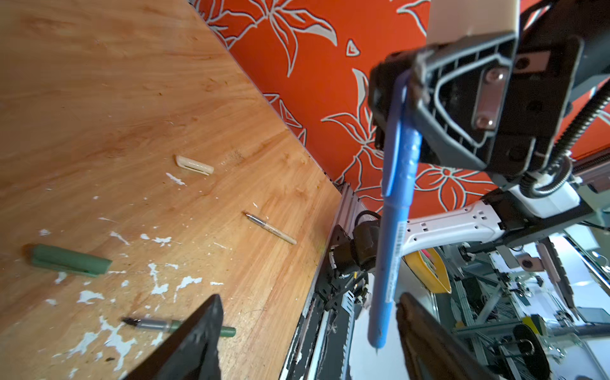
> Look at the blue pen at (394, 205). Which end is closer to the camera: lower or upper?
upper
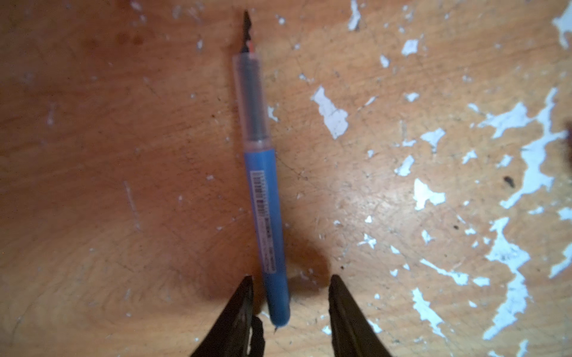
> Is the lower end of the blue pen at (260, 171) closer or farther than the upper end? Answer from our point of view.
farther
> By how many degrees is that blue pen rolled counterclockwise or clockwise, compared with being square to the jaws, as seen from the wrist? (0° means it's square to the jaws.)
7 deg CCW
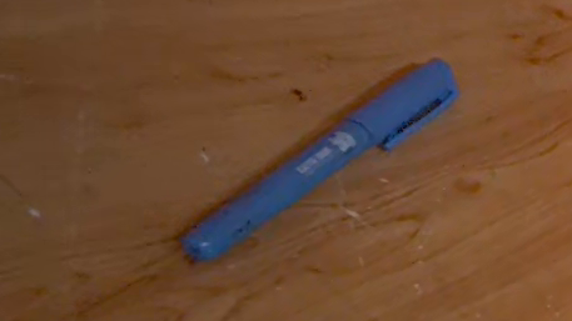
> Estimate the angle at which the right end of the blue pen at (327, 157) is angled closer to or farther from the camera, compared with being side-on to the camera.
38 deg farther
